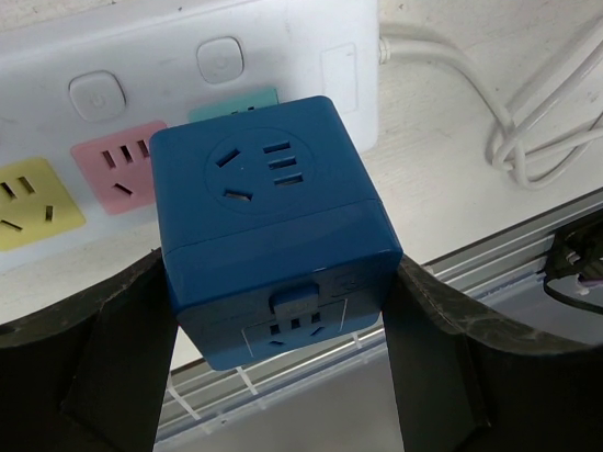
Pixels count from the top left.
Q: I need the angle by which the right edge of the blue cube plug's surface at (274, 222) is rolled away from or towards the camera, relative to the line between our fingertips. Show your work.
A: Normal (right, down, forward): x=-0.01, y=-0.48, z=-0.88
Line between the fingertips: x=1.00, y=0.00, z=0.00
Result: Towards the camera by 1 degree.
